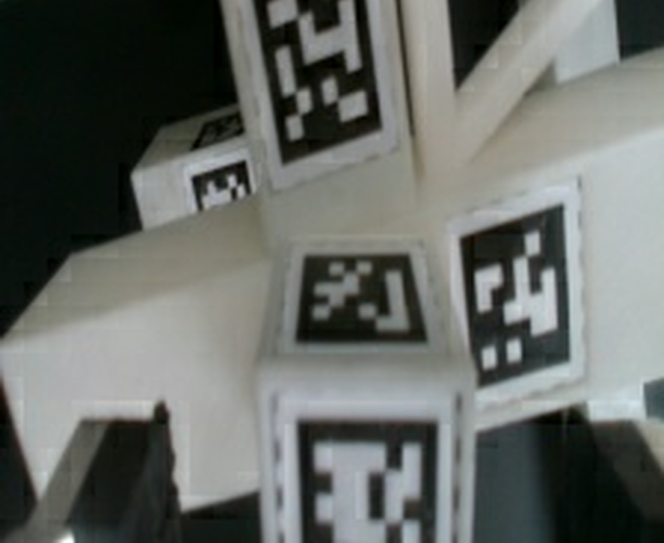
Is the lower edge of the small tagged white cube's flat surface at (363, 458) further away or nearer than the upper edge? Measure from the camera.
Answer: Further away.
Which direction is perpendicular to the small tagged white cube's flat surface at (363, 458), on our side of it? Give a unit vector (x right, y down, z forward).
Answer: (-0.04, 0.43, -0.90)
